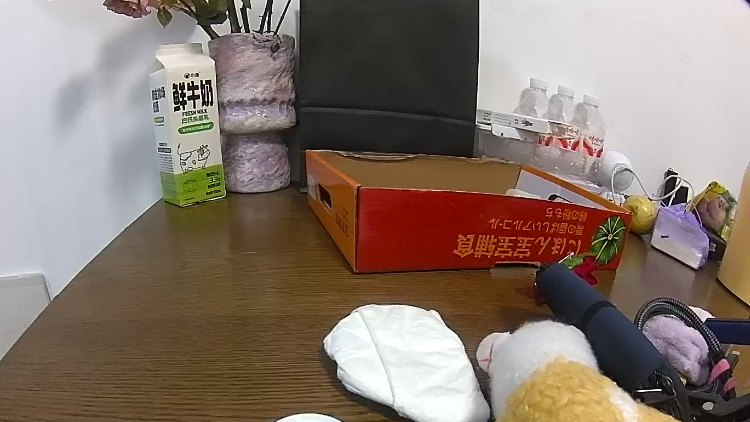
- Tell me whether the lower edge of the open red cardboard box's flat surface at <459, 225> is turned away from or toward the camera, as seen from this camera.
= Away
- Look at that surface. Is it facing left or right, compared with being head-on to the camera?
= Right
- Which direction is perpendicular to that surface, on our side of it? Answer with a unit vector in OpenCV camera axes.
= x=0.30, y=0.33, z=-0.90
